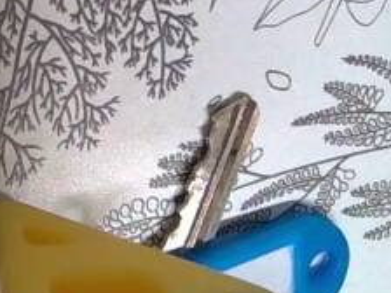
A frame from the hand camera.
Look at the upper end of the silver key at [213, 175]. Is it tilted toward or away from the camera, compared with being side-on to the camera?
toward the camera
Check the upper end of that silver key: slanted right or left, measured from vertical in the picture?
right
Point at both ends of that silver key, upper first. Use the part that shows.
[245, 93] and [181, 258]
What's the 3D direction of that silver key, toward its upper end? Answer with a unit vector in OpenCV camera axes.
(0.37, -0.91, -0.19)
